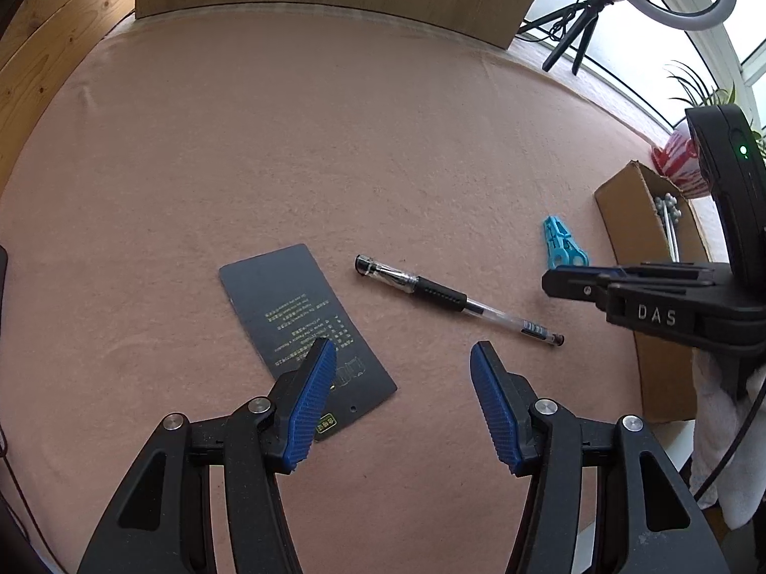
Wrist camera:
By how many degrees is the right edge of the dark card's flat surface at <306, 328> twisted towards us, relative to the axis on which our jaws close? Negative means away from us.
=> -19
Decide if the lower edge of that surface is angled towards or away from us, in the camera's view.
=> towards
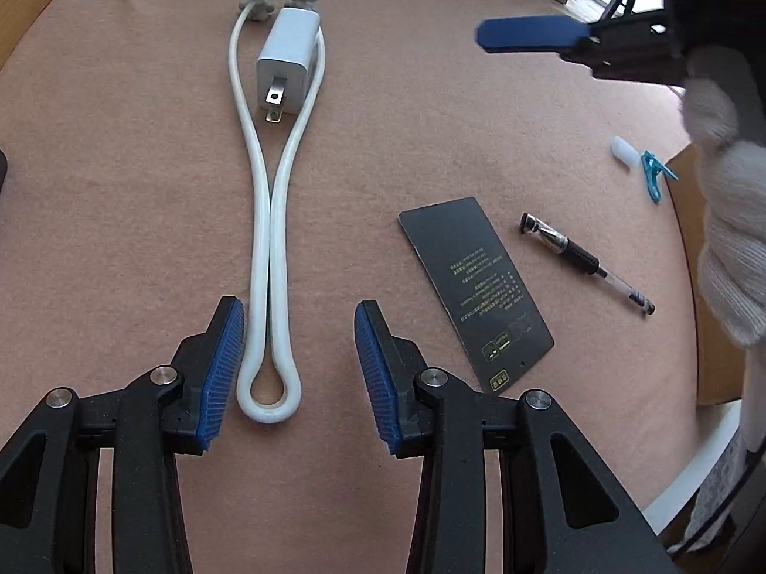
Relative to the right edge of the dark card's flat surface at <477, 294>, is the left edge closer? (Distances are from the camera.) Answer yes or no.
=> yes
